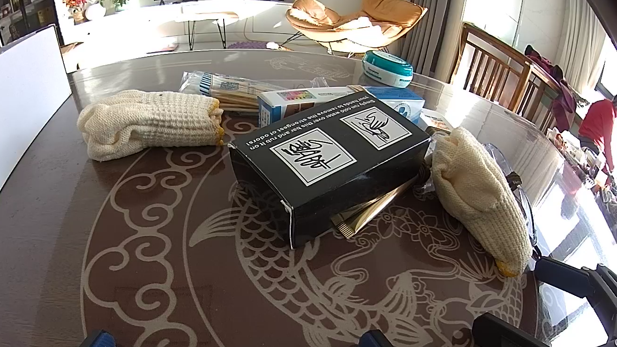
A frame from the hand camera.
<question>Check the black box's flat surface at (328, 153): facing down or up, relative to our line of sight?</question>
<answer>Up</answer>
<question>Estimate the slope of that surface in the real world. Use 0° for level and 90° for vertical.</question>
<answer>11 degrees</answer>
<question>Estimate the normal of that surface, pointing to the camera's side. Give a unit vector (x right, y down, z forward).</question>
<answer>[0.06, -0.69, -0.72]</answer>
